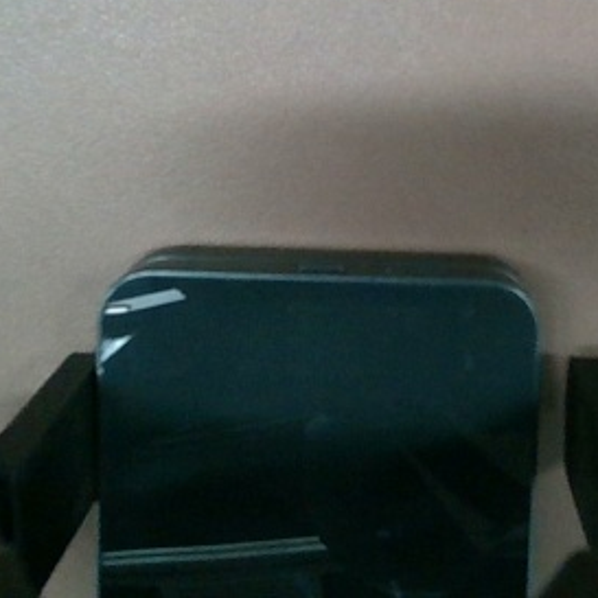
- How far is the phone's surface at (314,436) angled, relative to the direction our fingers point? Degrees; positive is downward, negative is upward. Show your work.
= Normal (right, down, forward): [-0.12, 0.28, -0.95]
Fingers: [0.11, -0.36, 0.93]
Result: -5
